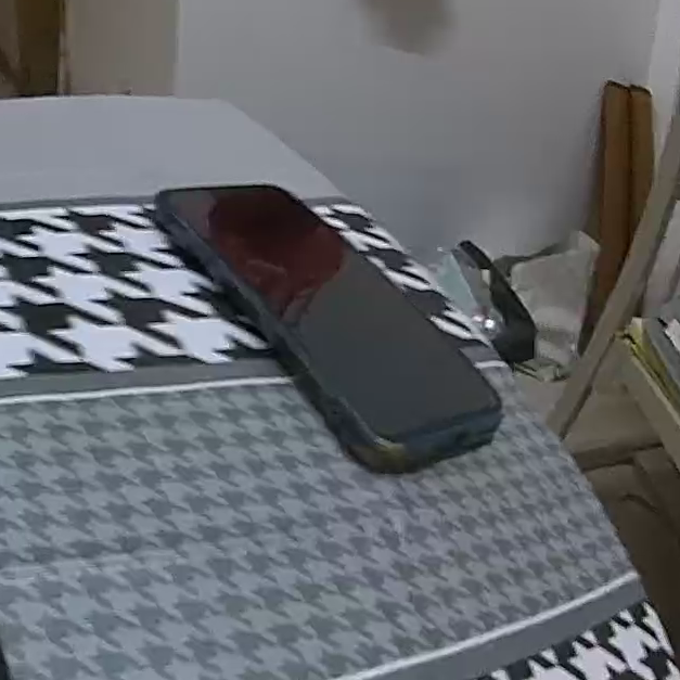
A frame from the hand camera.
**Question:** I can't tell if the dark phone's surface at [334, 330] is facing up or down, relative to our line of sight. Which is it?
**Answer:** up

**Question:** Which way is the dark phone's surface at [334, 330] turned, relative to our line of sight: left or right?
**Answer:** right

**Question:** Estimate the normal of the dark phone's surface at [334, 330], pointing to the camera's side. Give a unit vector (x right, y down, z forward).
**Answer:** x=0.32, y=-0.78, z=-0.54

